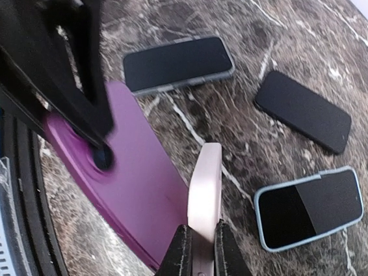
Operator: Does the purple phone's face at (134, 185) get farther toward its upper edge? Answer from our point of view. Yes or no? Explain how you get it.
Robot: Normal (right, down, forward): [0.81, -0.33, -0.48]
Result: yes
